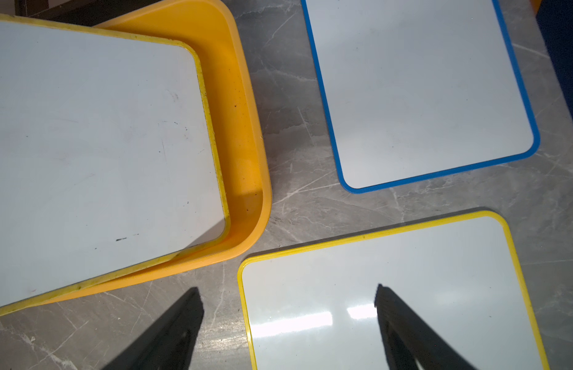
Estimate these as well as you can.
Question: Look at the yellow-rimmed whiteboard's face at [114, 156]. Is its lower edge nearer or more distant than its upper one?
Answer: nearer

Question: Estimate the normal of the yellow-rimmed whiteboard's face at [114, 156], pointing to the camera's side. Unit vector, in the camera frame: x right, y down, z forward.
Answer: [0.55, -0.17, -0.82]

